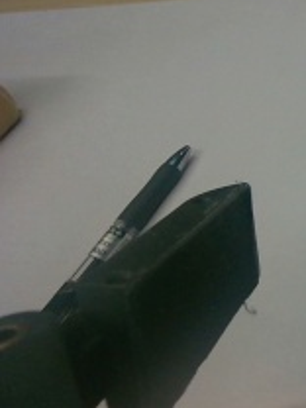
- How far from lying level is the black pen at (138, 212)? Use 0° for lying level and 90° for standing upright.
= 3°
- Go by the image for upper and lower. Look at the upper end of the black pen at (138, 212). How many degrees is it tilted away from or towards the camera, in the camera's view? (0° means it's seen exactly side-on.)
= 13° away from the camera
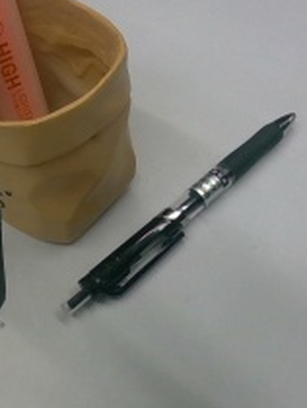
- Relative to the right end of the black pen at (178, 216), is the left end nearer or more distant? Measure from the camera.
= nearer
